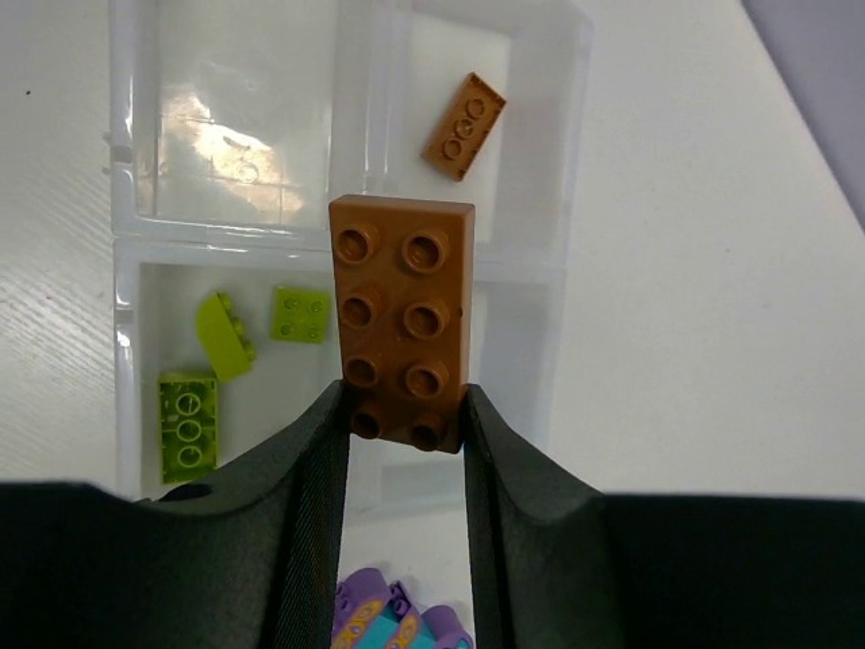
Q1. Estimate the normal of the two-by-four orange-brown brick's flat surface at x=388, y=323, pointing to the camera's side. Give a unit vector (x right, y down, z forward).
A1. (-0.18, 0.43, -0.88)

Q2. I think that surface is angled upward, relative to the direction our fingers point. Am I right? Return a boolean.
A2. true

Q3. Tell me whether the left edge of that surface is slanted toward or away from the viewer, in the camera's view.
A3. away from the viewer

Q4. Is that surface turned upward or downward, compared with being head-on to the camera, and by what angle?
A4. 26 degrees downward

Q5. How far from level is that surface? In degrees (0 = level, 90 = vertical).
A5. 36 degrees

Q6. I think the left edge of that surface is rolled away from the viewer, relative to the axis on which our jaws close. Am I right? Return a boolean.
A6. true

